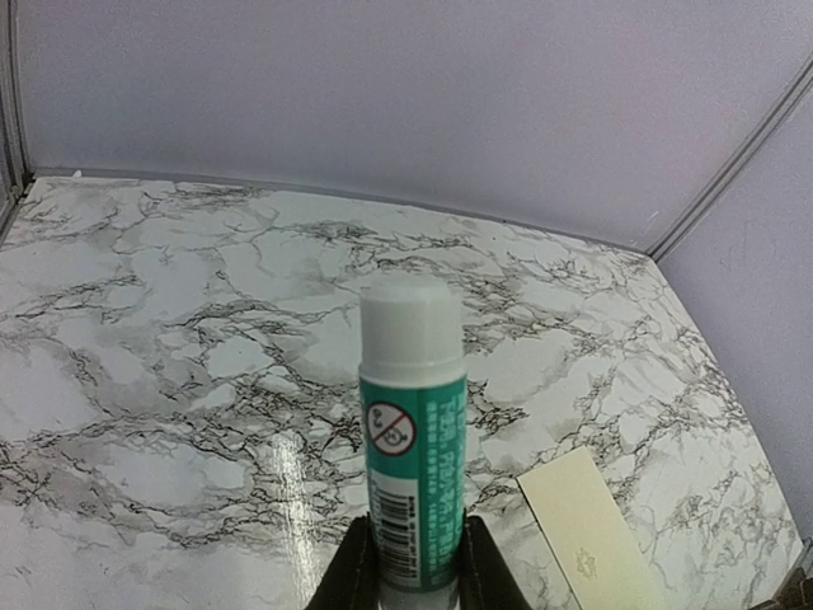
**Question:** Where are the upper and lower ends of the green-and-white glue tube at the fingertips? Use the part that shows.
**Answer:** column 411, row 277 and column 416, row 591

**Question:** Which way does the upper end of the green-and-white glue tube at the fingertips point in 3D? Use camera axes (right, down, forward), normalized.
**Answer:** [-0.02, -0.99, -0.11]

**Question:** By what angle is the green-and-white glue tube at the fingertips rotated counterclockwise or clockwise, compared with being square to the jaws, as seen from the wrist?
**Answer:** 0 degrees

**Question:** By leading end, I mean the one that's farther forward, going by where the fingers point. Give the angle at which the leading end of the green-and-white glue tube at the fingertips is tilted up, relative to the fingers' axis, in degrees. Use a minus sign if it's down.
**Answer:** 73

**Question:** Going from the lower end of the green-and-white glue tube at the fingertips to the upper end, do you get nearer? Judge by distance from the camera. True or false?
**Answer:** True

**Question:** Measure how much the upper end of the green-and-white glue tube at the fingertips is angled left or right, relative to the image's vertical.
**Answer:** 1 degree left

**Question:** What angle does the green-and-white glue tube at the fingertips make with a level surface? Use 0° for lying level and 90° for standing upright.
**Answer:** 44 degrees

